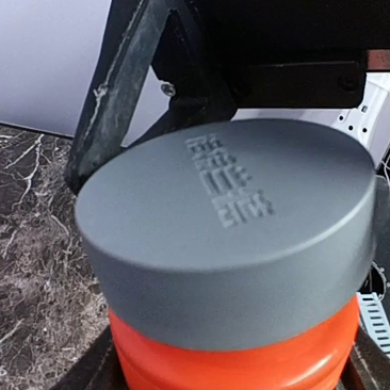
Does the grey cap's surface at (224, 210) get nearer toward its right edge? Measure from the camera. Yep
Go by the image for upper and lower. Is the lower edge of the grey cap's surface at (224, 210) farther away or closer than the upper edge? Closer
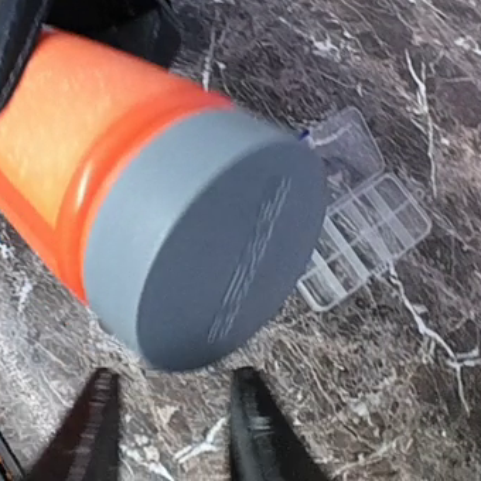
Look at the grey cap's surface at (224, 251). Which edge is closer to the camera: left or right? Left
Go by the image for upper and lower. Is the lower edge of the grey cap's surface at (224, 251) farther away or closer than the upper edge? Farther away
